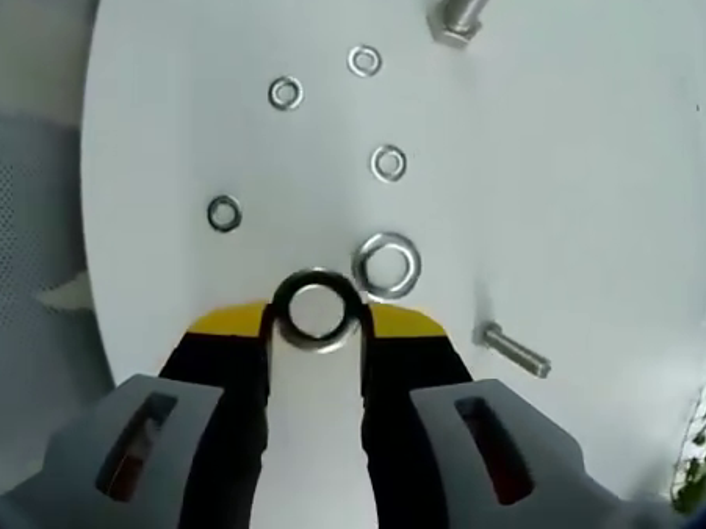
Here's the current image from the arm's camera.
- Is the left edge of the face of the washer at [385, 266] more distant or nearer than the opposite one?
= nearer
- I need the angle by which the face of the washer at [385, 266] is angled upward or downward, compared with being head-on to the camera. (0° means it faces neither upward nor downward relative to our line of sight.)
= 8 deg down
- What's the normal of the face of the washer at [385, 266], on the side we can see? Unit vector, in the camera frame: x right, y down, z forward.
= x=0.10, y=0.12, z=-0.99
